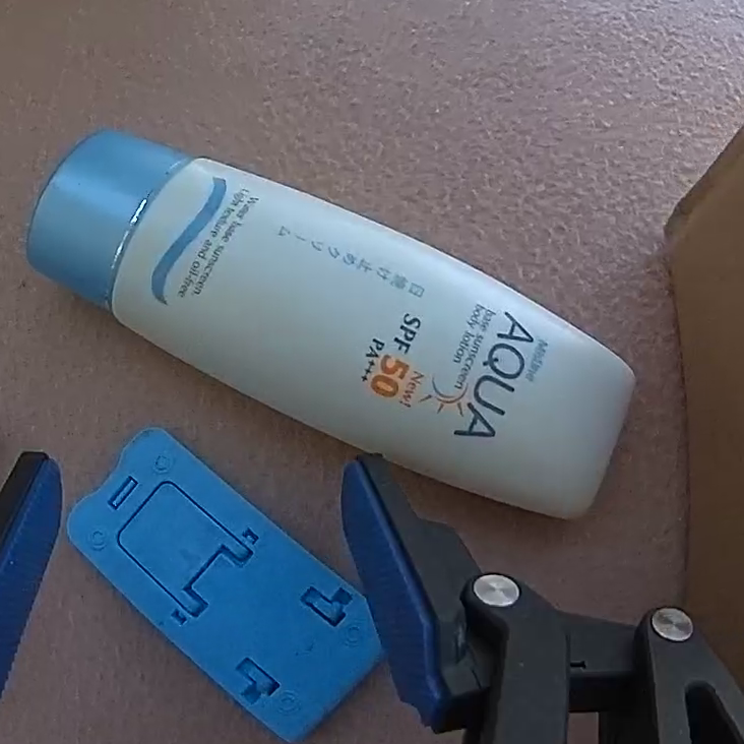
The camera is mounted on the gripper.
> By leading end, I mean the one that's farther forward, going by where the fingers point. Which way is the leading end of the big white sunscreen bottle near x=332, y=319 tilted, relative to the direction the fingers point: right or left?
left
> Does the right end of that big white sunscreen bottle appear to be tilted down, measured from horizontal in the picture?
yes
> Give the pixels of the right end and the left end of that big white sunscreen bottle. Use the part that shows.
x=614, y=456 and x=43, y=188
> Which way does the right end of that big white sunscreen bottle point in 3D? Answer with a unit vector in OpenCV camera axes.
(0.90, 0.43, -0.03)
